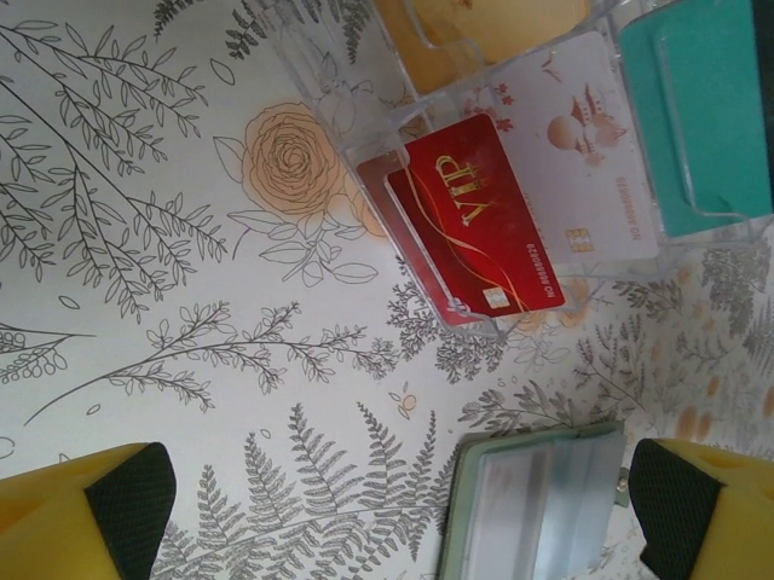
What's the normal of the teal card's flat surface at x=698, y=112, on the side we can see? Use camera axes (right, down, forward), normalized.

[-0.27, 0.61, -0.75]

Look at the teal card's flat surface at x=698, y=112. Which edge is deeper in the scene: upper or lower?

the lower edge

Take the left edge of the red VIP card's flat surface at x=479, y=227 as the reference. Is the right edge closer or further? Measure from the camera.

closer

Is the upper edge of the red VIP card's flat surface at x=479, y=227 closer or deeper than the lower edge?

closer

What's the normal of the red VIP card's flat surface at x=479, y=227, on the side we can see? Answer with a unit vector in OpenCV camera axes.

[-0.30, 0.64, -0.70]

